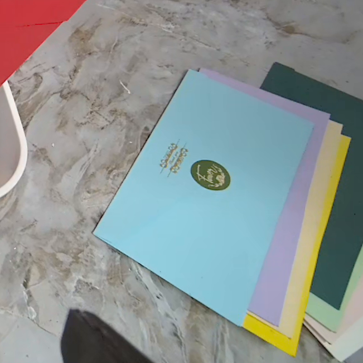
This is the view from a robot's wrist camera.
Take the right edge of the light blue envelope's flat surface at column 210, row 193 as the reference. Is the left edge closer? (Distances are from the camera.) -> Yes.
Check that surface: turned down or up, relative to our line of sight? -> Up.
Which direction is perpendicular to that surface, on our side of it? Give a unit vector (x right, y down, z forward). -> (0.50, -0.44, -0.75)
